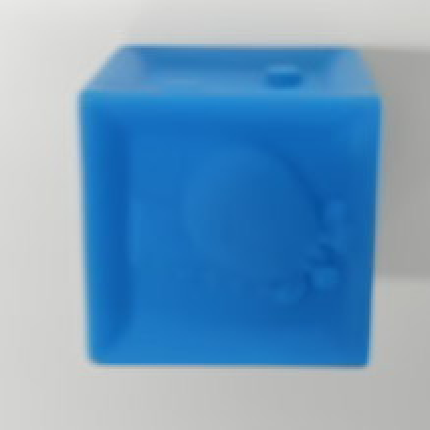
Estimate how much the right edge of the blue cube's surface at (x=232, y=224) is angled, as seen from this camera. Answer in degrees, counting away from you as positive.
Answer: -2
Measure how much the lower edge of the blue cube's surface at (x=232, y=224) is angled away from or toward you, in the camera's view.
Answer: Away by 17 degrees
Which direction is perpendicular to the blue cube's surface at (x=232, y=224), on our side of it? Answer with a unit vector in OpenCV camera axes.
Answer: [-0.05, 0.28, -0.96]
